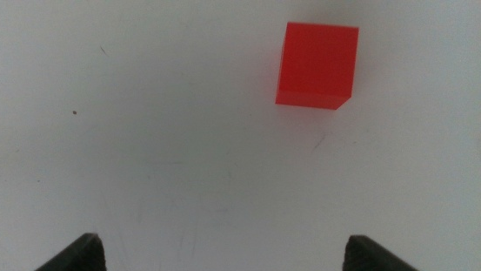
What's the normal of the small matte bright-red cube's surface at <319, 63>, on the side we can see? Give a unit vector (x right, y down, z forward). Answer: x=-0.04, y=-0.09, z=-0.99
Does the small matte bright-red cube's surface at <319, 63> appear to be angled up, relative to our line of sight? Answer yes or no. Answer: Yes.
